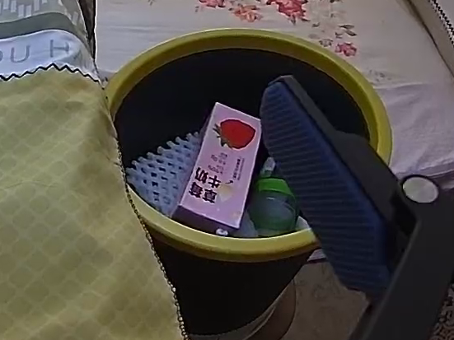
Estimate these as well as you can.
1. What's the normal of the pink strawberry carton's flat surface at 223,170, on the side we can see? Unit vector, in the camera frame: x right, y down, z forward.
[0.27, -0.60, -0.76]
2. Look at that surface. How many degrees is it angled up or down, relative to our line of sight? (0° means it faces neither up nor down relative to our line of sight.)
38° up
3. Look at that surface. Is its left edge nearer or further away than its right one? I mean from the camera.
Nearer
